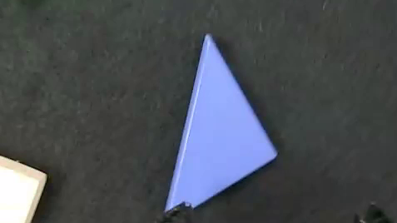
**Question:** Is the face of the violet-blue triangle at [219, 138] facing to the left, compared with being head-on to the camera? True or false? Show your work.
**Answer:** Normal (right, down, forward): x=0.10, y=0.09, z=-0.99
Result: False

